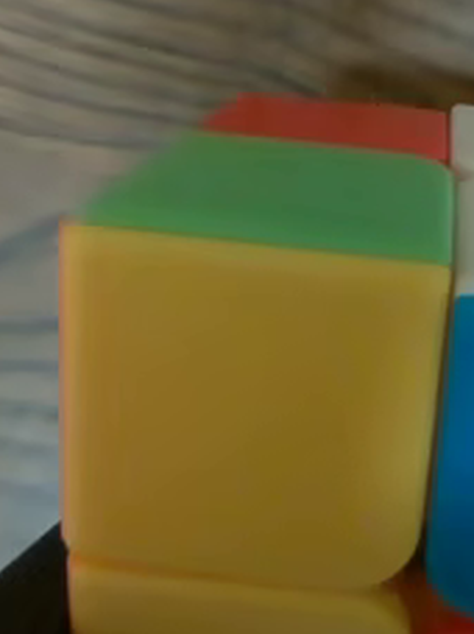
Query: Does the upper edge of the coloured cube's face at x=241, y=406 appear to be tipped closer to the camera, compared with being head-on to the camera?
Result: yes
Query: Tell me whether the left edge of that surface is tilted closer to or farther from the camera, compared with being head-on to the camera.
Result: farther
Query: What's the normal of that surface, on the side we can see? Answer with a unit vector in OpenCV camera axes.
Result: x=-0.26, y=0.39, z=-0.88
